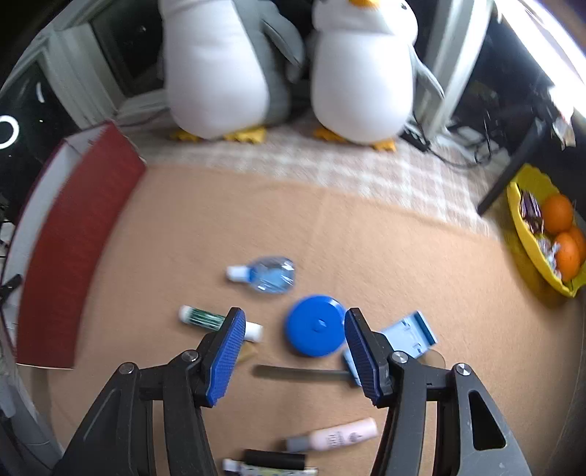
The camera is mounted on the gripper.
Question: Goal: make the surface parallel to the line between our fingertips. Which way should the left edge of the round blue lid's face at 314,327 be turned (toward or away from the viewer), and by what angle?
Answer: Turn it 4 degrees toward the viewer

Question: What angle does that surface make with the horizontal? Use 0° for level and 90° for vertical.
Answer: 2 degrees

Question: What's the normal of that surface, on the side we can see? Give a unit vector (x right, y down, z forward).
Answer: (-0.08, -0.42, -0.91)

